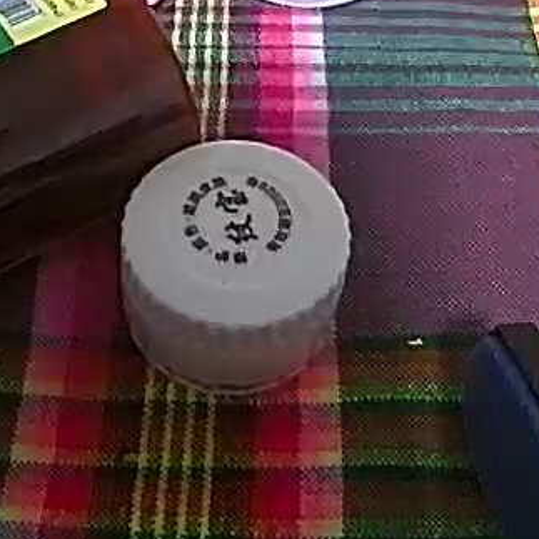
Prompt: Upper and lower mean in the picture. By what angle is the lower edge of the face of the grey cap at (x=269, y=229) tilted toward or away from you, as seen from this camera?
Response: toward me by 32 degrees

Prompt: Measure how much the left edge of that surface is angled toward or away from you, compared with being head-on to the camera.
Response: toward me by 5 degrees

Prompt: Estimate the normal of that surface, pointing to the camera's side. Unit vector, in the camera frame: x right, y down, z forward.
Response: x=0.08, y=-0.50, z=-0.86

